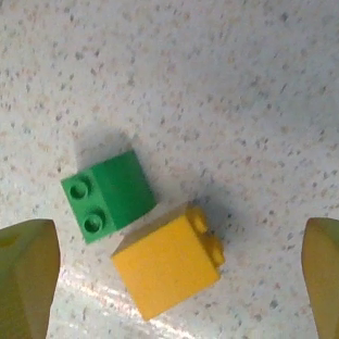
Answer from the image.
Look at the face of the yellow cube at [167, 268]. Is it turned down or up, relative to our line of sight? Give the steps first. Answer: Normal (right, down, forward): [-0.09, 0.10, -0.99]
Result: Down.
